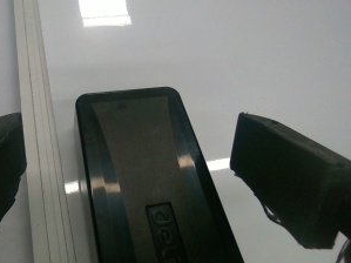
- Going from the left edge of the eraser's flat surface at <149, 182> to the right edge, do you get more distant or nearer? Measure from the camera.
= more distant
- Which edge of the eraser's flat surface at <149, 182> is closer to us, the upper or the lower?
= lower
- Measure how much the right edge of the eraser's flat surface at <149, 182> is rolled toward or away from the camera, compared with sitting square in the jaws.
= away by 4 degrees
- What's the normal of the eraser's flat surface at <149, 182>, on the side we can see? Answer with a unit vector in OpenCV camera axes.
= [0.31, -0.47, -0.82]
